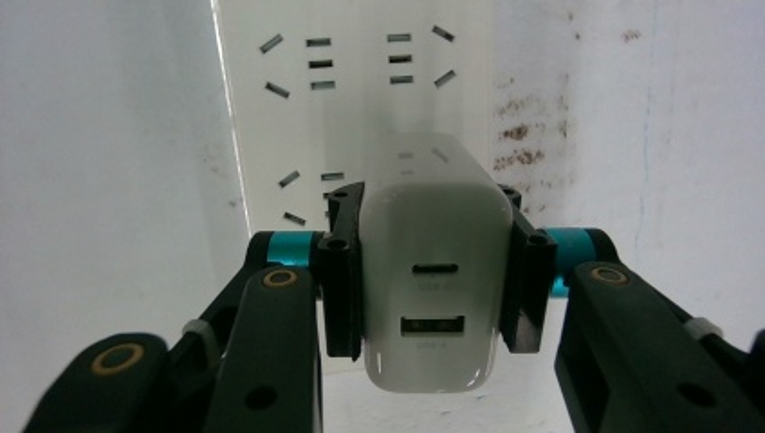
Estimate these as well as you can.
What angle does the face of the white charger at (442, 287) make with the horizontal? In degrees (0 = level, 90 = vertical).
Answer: 7 degrees
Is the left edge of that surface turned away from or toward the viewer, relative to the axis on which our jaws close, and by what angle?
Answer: toward by 1 degree
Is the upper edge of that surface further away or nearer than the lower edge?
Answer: nearer
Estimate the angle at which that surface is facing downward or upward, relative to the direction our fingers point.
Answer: down by 2 degrees
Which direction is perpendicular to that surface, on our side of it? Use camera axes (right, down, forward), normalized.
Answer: x=0.02, y=0.33, z=-0.94
